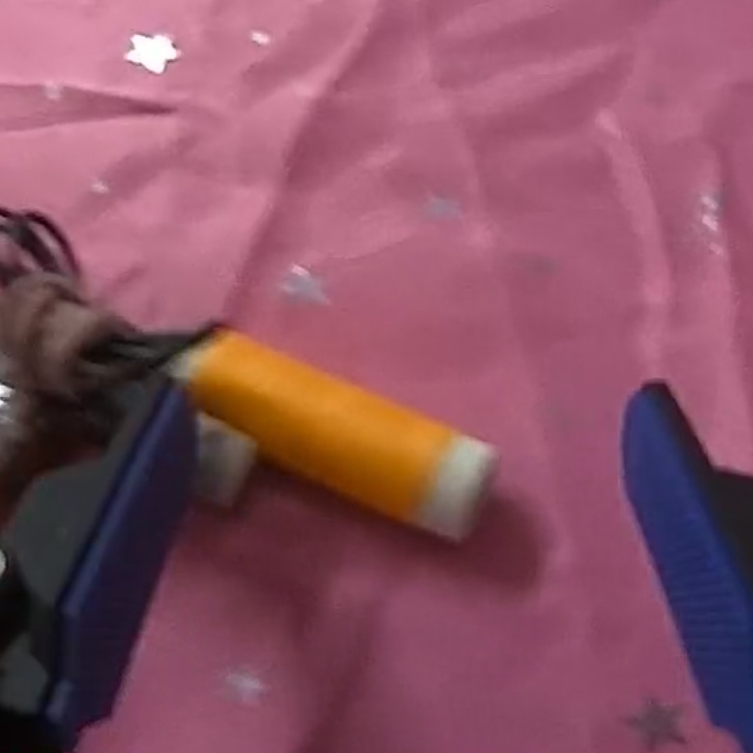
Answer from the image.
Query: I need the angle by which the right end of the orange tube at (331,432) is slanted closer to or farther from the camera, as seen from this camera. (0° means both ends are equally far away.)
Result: 17° closer
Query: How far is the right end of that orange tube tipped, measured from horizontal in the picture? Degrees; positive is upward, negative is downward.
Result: -28
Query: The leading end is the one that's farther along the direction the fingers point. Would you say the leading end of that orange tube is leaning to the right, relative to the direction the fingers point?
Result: No
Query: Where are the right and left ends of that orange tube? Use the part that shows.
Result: (482,508) and (183,350)
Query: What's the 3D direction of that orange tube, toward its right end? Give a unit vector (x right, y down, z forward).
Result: (0.86, 0.43, -0.26)
